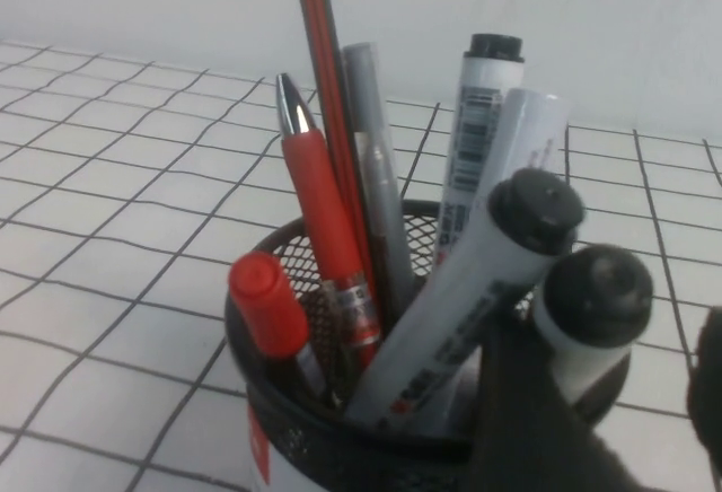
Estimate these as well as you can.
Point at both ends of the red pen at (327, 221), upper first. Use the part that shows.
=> (280, 74) and (372, 367)
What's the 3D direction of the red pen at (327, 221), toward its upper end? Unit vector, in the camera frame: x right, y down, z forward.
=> [-0.30, -0.95, -0.08]
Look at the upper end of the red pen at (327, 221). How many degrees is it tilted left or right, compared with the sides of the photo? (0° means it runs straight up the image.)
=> left by 17°
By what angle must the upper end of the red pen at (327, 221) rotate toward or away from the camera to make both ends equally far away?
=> turn it away from the camera by 2°
